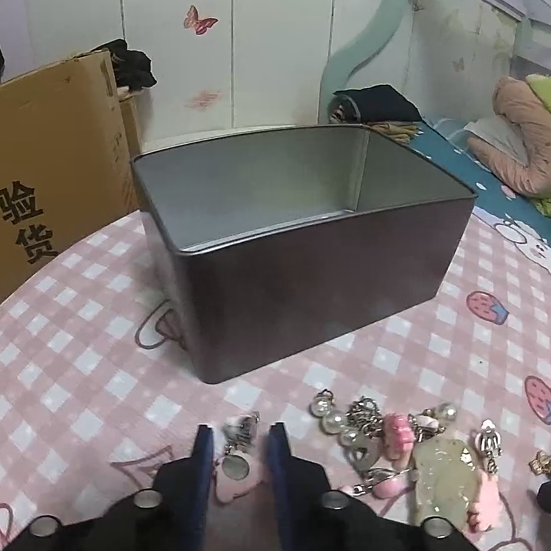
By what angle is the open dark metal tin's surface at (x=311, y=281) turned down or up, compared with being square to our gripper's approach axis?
Down by 37 deg
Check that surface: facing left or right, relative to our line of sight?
Right
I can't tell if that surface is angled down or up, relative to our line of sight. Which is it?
Down
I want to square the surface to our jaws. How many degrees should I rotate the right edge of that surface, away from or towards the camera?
Turn it towards the camera by 23 deg
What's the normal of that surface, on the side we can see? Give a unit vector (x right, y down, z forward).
[0.45, 0.61, -0.66]
